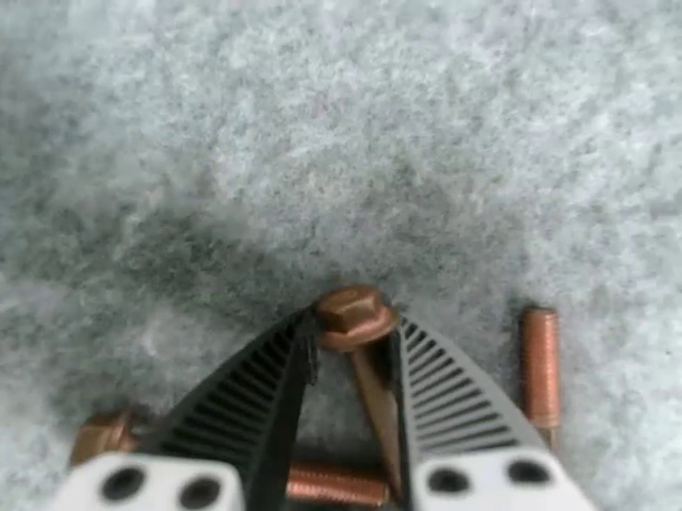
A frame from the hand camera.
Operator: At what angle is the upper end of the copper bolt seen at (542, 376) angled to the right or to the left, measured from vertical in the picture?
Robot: 2 deg to the left
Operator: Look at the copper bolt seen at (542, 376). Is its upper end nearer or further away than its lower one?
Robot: nearer
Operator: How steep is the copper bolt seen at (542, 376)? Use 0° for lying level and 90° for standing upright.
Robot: 3 deg
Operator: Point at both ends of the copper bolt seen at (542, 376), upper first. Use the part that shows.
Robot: (539, 308) and (544, 448)
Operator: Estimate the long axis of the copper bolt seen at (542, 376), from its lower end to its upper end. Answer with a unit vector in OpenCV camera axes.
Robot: (-0.07, -0.99, -0.09)
